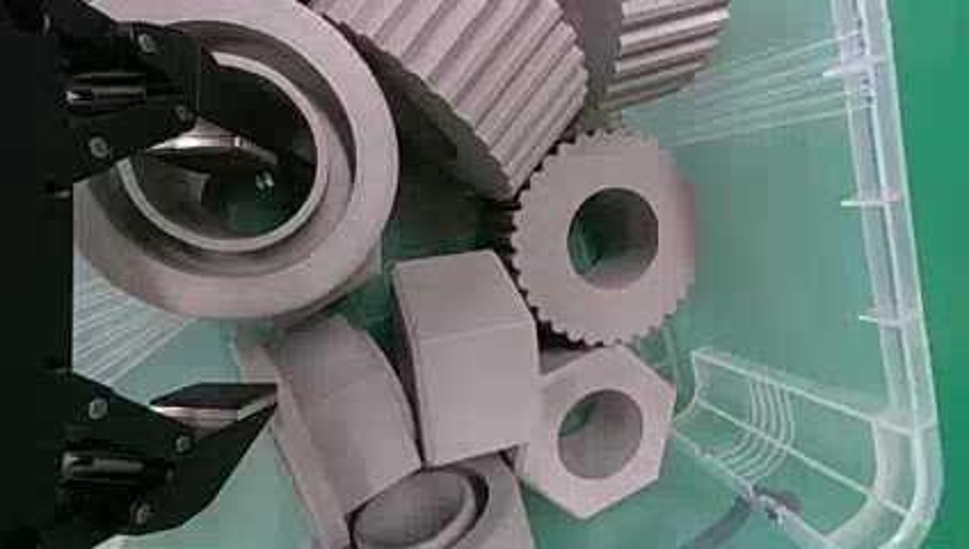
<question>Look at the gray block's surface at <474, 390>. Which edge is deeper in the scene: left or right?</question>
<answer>Right.</answer>
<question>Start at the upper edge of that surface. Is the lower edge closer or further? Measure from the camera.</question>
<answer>Further.</answer>
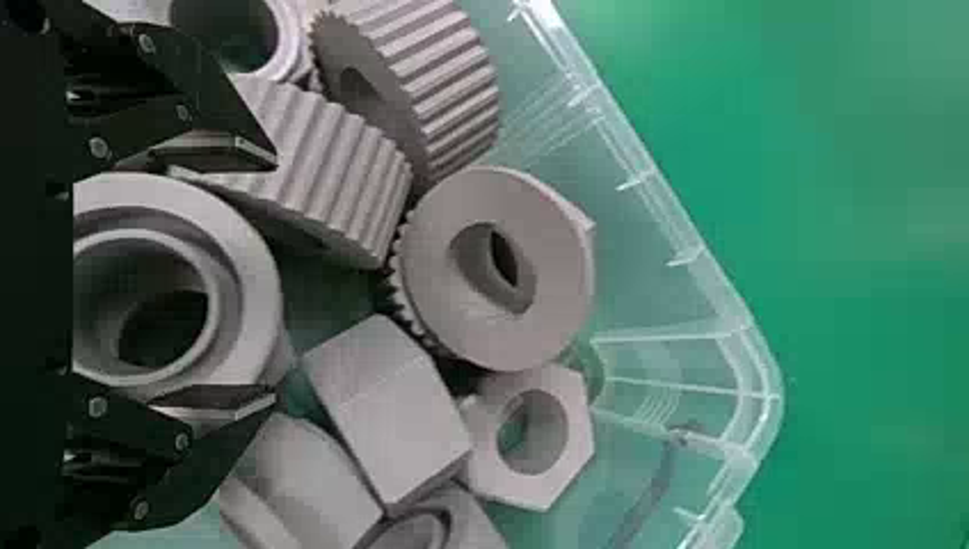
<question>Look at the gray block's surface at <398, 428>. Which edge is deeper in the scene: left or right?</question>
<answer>Right.</answer>
